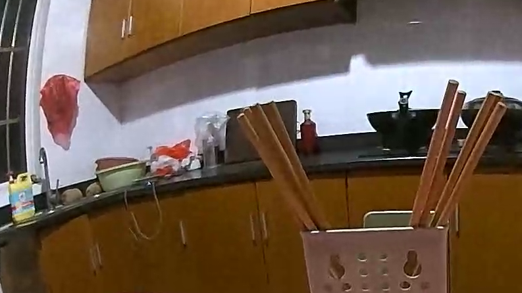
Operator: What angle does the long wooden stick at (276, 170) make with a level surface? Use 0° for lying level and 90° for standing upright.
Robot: 63°
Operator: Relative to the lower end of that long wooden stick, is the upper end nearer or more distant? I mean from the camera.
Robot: Nearer
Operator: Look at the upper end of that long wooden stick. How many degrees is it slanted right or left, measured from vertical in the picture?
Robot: 30° left
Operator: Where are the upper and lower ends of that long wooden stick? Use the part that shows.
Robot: (243, 111) and (312, 230)
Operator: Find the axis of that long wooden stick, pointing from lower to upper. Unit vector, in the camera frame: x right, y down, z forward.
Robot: [-0.51, -0.84, -0.19]
